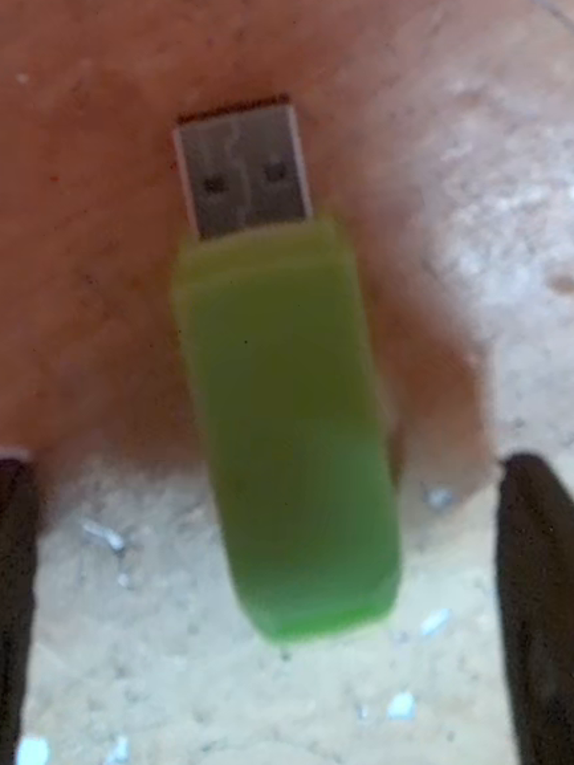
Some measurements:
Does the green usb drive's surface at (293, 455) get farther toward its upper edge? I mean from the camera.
No
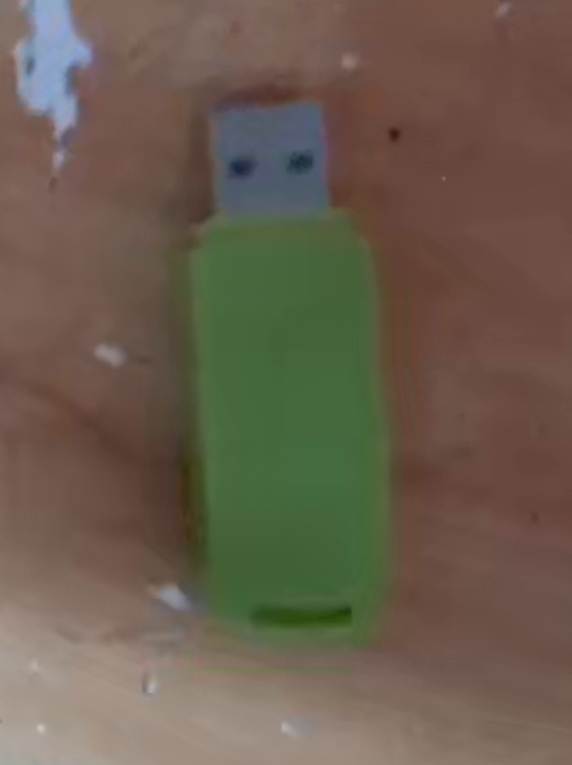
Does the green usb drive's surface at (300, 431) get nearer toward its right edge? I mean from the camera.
No
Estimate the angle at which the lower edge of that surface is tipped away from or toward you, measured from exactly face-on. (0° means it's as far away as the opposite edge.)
Away by 4°
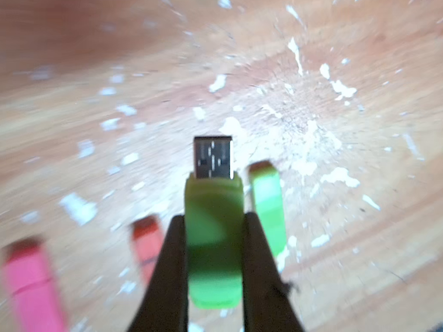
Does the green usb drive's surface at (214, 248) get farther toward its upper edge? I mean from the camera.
No
